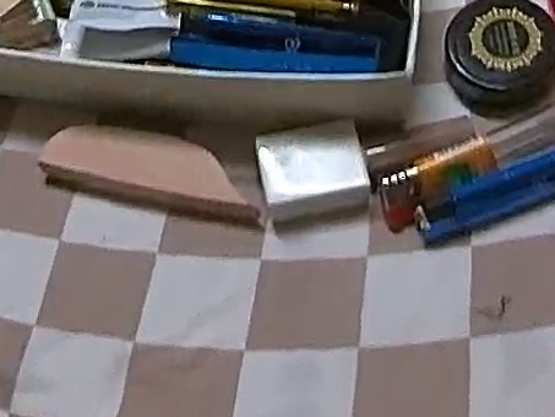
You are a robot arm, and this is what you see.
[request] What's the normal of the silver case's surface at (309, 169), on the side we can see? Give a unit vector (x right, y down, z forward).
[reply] (-0.10, -0.34, -0.93)
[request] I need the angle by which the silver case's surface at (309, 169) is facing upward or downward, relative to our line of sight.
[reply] upward by 23°
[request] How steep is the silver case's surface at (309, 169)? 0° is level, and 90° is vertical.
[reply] 1°
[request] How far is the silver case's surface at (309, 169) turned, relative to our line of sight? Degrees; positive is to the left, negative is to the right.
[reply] 4
